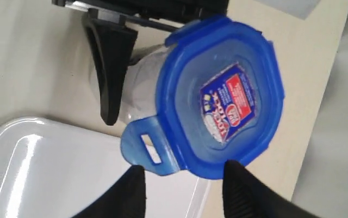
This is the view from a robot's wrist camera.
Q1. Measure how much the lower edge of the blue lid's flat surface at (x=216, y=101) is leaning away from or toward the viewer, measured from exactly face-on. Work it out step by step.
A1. Normal (right, down, forward): (0.49, 0.12, -0.87)
Result: Away from the viewer by 7 deg.

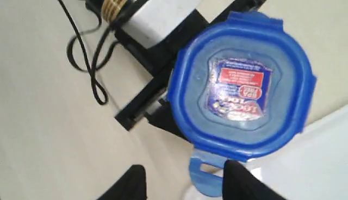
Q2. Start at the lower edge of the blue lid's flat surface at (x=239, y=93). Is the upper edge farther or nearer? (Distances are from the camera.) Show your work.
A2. Normal (right, down, forward): (-0.13, -0.14, -0.98)
Result: Farther.

